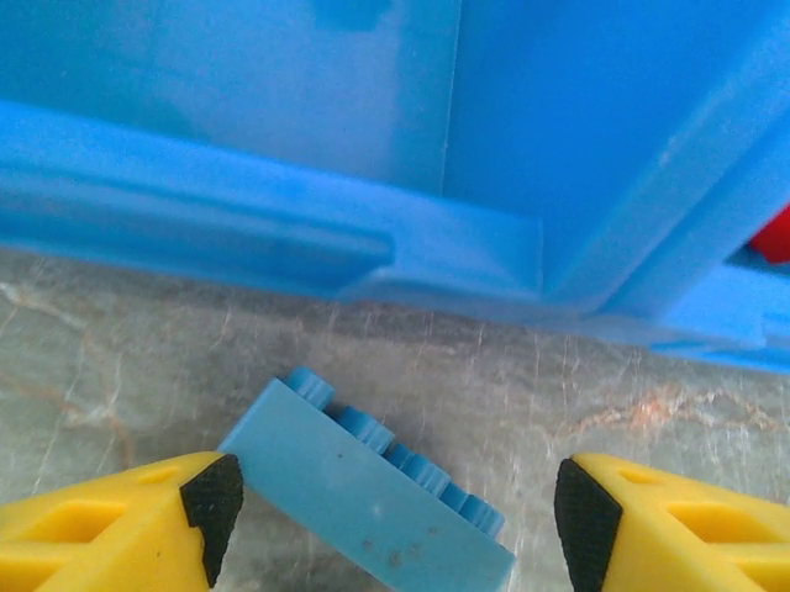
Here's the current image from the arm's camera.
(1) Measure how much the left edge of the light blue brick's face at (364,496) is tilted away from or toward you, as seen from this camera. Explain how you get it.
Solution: Normal (right, down, forward): [0.12, -0.05, -0.99]
Result: toward me by 3°
